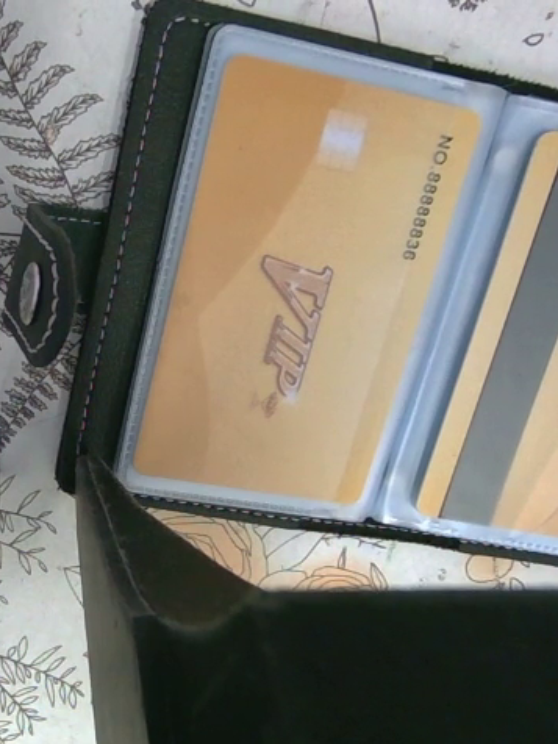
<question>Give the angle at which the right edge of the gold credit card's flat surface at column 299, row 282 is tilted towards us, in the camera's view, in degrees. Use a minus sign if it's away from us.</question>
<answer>-24</answer>
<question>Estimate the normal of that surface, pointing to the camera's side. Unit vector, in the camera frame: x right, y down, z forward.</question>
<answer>(0.38, 0.25, -0.89)</answer>
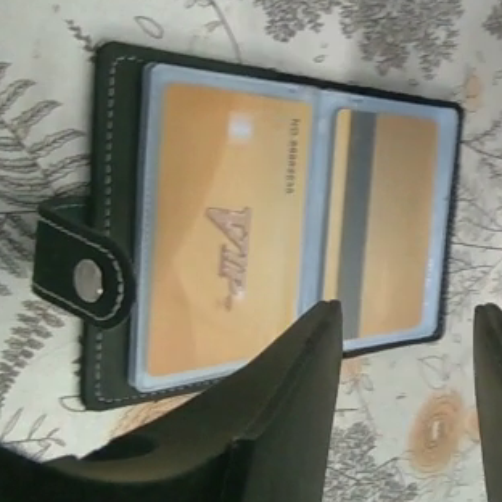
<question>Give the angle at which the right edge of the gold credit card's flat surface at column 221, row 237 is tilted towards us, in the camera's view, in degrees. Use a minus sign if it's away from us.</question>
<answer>-34</answer>
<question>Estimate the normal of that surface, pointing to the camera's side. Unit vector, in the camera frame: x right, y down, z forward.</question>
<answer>(0.58, 0.17, -0.79)</answer>
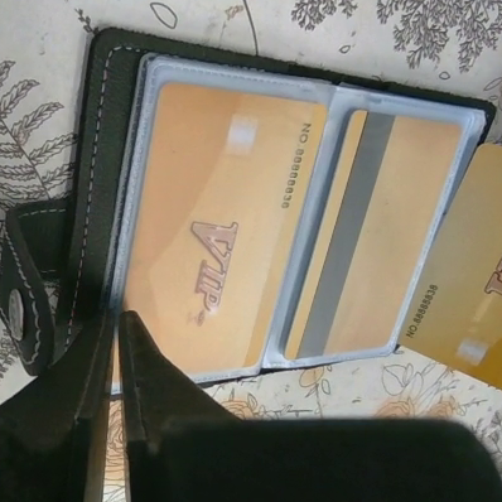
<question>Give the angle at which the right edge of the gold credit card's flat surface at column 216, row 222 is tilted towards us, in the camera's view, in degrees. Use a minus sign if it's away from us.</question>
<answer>-37</answer>
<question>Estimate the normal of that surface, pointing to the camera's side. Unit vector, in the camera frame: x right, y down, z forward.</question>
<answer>(0.61, 0.37, -0.70)</answer>
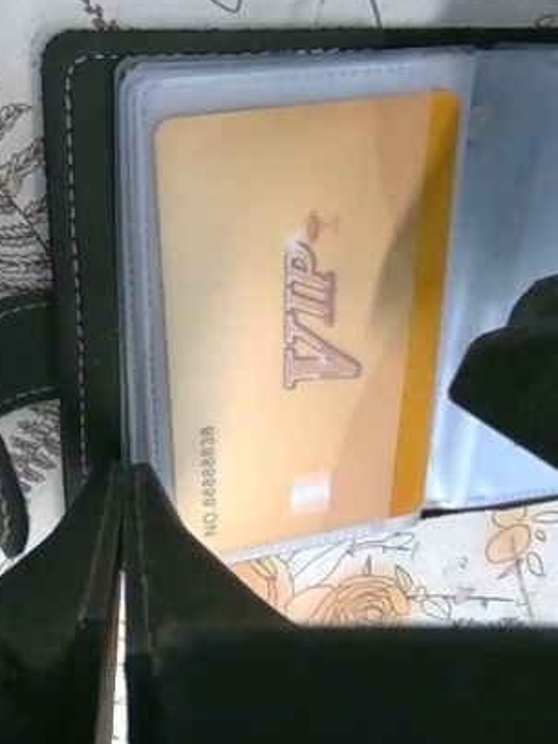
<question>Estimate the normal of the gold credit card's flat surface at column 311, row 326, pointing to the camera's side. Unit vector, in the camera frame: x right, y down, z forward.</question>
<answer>(0.39, 0.39, -0.84)</answer>
